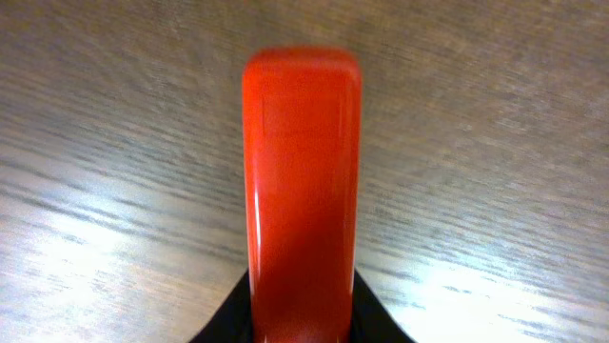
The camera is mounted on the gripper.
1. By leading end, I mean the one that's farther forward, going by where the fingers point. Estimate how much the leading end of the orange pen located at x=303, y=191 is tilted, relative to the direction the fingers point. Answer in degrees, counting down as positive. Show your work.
Ends: upper x=302, y=47; lower x=303, y=342
Axis, lower to upper (right, down, forward): [0.00, -0.98, -0.20]
Fingers: [0.00, -0.44, 0.90]
Result: -75
